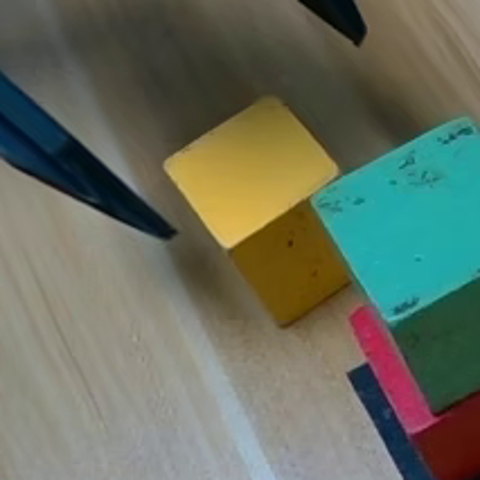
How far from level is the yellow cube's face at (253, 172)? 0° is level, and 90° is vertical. 1°.
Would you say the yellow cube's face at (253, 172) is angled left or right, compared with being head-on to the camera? Left.
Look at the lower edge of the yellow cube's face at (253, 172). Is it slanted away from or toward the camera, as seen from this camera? Toward.
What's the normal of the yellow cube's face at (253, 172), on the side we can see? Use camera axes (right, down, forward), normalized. (-0.36, -0.60, -0.72)
